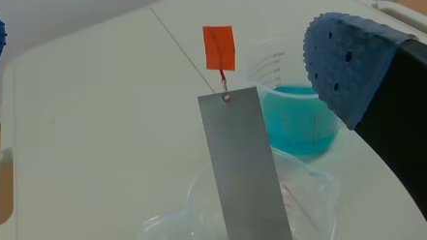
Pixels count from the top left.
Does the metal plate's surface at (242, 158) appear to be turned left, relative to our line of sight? no
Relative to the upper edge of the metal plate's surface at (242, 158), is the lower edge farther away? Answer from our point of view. yes
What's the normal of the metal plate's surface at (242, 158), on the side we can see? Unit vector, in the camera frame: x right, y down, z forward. x=0.10, y=0.24, z=-0.97
